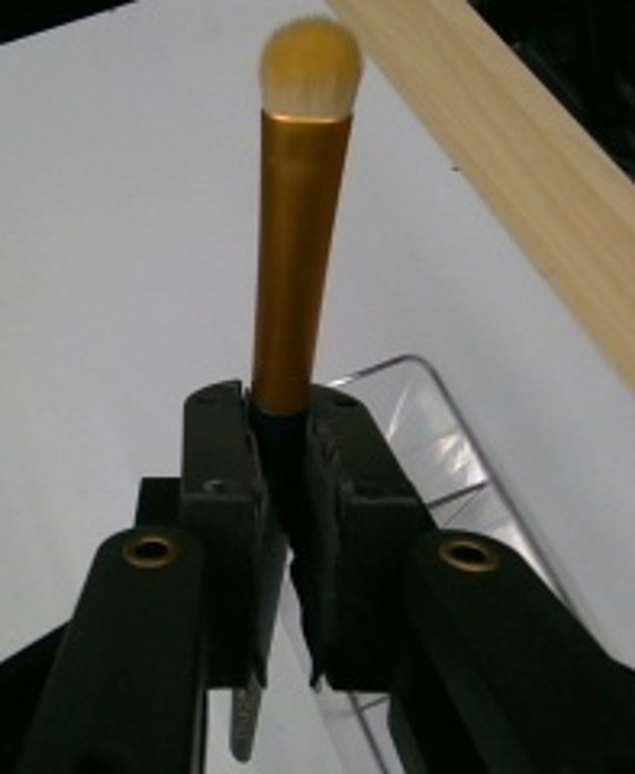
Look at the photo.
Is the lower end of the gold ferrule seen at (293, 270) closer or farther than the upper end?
farther
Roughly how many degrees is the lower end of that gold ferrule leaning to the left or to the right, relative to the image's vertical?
to the left by 6 degrees
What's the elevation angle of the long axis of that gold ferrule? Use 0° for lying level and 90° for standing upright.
66 degrees
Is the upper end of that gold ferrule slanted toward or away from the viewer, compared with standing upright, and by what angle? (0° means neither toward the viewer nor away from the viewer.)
away from the viewer by 24 degrees
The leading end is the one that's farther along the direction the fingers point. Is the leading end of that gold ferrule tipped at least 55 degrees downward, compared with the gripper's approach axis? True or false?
true
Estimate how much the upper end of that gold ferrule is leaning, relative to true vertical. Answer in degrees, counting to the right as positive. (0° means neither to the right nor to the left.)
-2
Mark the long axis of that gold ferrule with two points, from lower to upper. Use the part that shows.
(277, 414) and (309, 115)
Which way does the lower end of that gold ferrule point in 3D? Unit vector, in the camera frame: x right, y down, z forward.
[-0.11, 0.76, 0.64]
